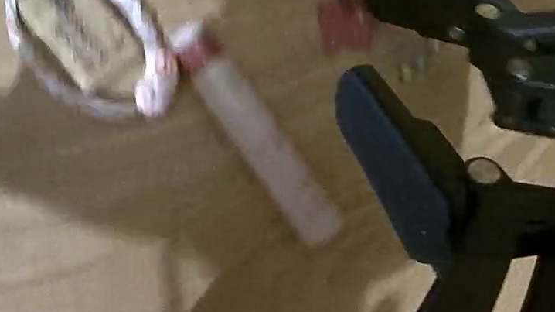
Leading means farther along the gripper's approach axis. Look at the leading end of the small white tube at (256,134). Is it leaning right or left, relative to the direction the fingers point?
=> left
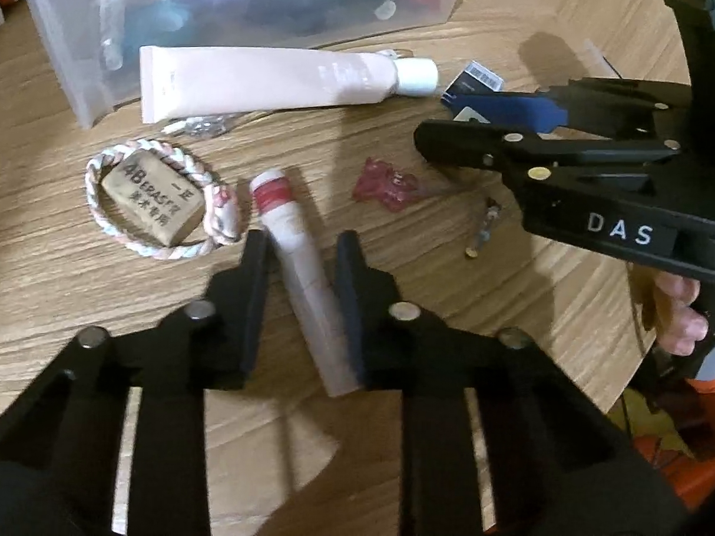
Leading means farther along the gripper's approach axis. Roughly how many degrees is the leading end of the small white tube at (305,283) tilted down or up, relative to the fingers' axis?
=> up by 42 degrees
